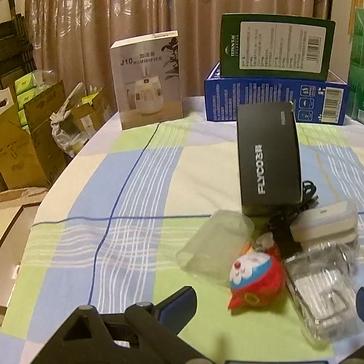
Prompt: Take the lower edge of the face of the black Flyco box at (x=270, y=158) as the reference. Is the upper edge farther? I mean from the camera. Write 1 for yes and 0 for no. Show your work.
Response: Normal (right, down, forward): (-0.27, -0.15, -0.95)
Result: 1

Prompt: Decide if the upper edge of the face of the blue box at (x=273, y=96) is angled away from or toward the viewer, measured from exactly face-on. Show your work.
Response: Normal (right, down, forward): (-0.19, 0.56, -0.81)
Result: Toward

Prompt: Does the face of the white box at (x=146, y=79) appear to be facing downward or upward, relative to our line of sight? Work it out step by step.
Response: Normal (right, down, forward): (0.08, 0.54, -0.84)
Result: Down

